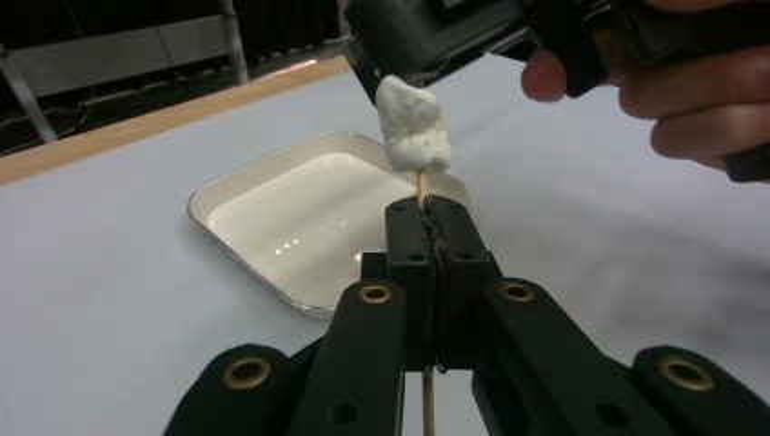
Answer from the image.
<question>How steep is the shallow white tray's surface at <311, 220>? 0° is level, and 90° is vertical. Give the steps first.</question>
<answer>Normal (right, down, forward): x=0.03, y=-0.76, z=-0.65
Up: x=0.02, y=-0.77, z=-0.64
Result: 1 degree</answer>
